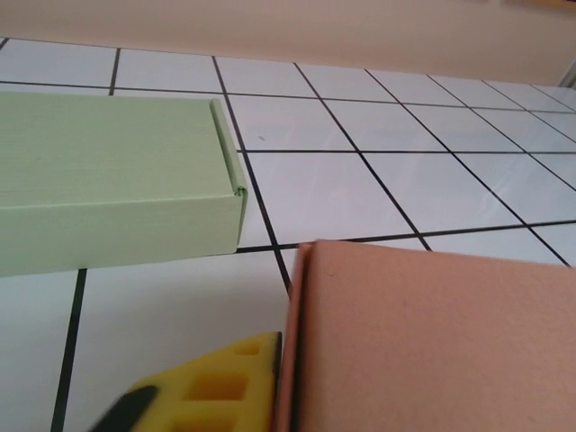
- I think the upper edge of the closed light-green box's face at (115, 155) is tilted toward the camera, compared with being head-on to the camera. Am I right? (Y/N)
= N
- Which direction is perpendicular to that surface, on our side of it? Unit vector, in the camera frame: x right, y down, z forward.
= (0.18, -0.73, -0.66)
